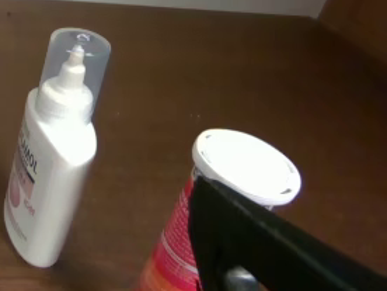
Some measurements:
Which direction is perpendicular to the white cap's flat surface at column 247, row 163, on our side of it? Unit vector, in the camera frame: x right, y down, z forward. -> (0.36, -0.73, -0.58)
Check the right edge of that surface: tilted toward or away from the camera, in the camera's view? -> Away.
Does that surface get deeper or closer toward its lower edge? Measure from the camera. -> Closer.
